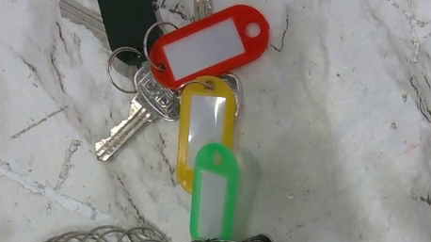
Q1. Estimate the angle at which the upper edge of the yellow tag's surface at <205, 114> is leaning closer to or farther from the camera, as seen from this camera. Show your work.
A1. Normal (right, down, forward): (-0.11, -0.06, -0.99)
Result: 5 deg farther

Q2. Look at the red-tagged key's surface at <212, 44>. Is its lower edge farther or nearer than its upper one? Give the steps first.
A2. Normal (right, down, forward): (-0.08, -0.10, -0.99)
Result: nearer

